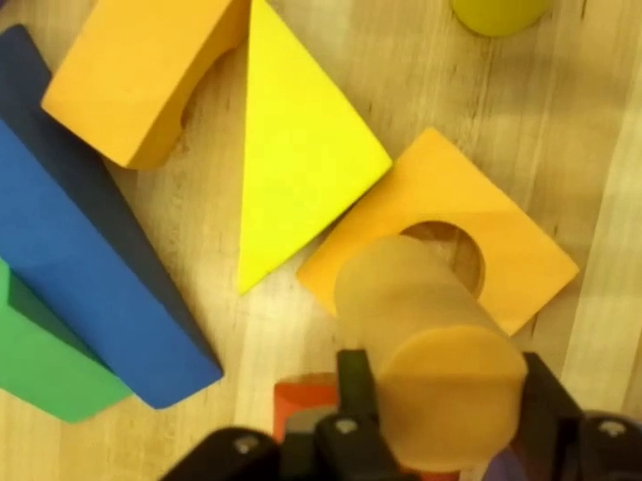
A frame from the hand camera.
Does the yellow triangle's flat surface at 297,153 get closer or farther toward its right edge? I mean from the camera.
Closer

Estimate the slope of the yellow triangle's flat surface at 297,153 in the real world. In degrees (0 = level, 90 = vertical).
1°

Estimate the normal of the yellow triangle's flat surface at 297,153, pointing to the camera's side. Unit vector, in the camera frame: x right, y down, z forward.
[-0.14, 0.09, -0.99]

